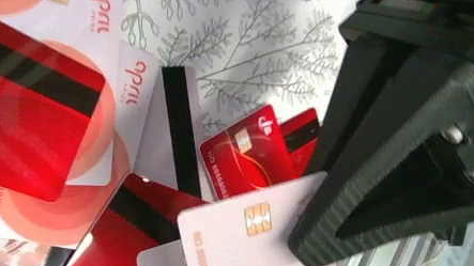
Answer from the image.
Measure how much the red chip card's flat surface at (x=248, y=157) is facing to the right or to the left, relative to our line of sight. Right by 41°.
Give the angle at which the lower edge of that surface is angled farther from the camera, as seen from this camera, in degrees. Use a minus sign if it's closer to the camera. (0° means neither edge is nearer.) -1
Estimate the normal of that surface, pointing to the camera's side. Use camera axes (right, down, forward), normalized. x=0.64, y=-0.05, z=-0.77
